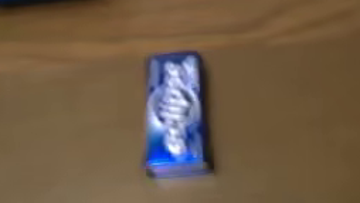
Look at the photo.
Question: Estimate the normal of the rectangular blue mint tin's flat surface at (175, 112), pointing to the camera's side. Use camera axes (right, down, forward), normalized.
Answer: [-0.15, -0.44, -0.89]

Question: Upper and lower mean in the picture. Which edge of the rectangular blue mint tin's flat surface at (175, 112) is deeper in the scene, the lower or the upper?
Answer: upper

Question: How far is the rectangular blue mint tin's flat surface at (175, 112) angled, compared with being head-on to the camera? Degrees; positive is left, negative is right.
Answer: 10

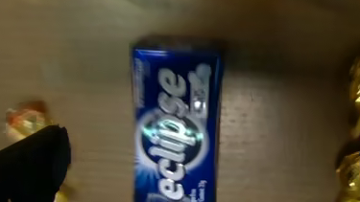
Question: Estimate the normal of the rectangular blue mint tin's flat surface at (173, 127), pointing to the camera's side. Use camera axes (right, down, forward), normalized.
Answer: [-0.14, 0.40, -0.90]

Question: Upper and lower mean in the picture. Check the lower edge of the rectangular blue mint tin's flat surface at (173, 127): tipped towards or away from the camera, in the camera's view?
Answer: away

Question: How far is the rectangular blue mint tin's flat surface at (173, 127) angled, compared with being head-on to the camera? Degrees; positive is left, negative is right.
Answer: 10

